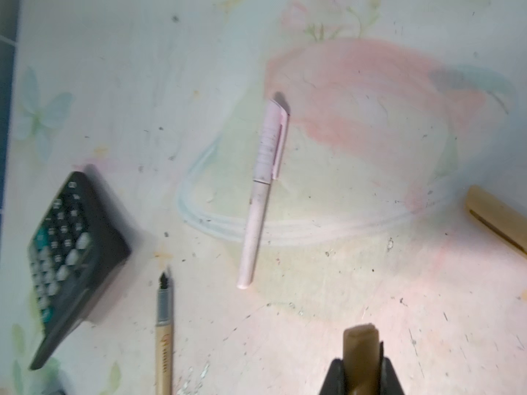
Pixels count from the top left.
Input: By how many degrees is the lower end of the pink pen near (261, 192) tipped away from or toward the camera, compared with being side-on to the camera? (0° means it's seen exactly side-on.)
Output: away from the camera by 3°
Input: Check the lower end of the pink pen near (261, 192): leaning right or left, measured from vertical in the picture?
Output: left
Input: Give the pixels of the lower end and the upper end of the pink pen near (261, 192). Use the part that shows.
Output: (243, 289) and (281, 93)
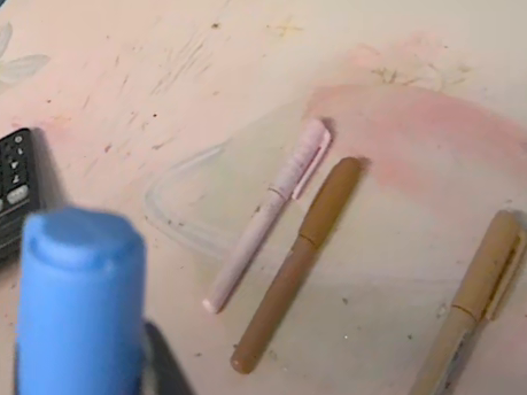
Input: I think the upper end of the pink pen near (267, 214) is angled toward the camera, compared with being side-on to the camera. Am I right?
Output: no
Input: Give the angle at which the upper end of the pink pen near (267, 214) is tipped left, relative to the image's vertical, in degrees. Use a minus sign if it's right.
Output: -32
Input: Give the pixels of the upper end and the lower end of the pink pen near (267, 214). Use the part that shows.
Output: (326, 121) and (207, 310)
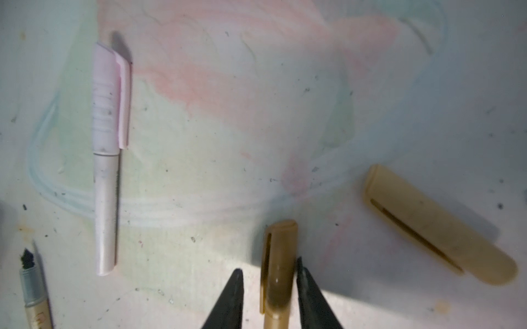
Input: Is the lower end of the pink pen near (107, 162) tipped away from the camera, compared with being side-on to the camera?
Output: yes
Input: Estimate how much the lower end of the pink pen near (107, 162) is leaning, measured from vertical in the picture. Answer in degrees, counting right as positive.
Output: -1
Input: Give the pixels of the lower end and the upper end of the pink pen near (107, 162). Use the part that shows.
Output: (105, 275) and (110, 47)
